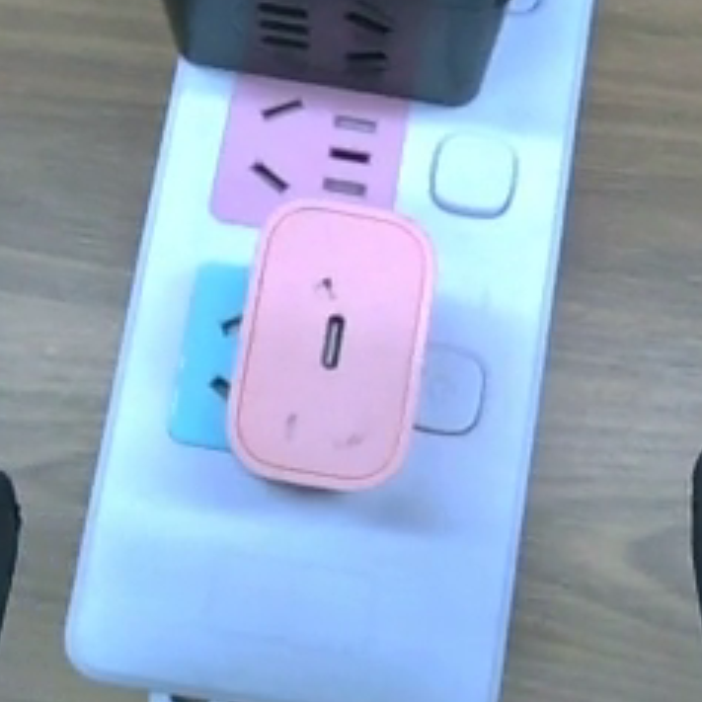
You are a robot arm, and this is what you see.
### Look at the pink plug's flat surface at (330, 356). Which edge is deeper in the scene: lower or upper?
Upper

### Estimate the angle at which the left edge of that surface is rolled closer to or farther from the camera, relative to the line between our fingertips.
Closer by 2 degrees

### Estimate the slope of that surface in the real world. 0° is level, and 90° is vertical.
3 degrees

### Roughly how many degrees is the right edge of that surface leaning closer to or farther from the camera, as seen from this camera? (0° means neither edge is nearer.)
Closer by 1 degree

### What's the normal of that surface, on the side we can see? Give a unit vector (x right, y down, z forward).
(0.00, -0.19, -0.98)

